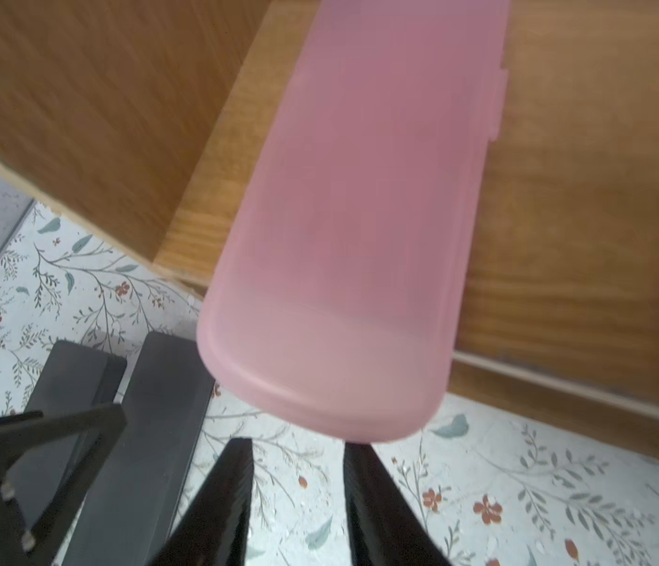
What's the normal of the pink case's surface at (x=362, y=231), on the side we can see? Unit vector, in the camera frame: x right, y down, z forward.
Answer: (0.01, -0.33, -0.94)
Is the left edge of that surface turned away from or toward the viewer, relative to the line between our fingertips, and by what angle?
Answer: away from the viewer by 5°
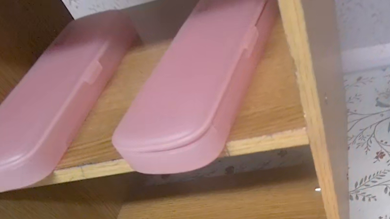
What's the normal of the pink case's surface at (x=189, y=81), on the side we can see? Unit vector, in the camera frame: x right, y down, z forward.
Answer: (-0.42, -0.79, -0.45)
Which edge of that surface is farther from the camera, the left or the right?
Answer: the left edge
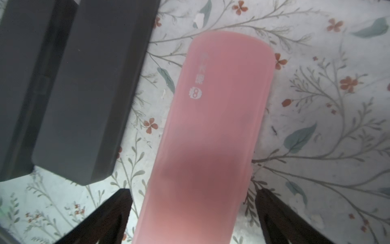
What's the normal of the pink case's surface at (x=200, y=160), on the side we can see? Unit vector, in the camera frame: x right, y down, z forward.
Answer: (-0.11, -0.07, -0.99)
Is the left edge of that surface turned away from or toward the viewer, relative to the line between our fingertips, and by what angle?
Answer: away from the viewer by 7°
